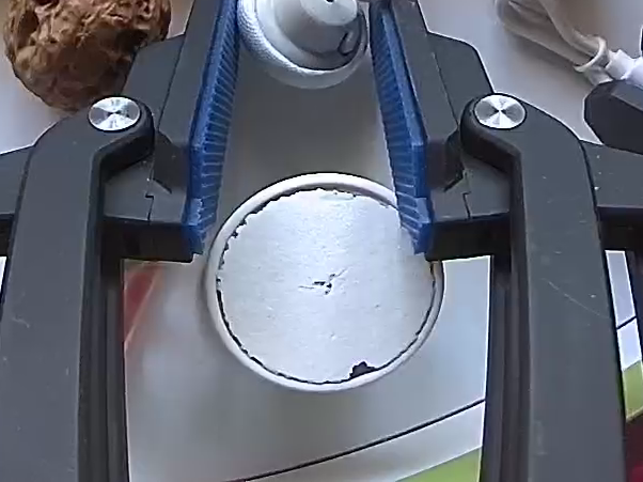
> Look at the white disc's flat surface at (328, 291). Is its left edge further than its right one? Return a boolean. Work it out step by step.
Normal (right, down, forward): [0.16, 0.04, -0.99]
Result: False
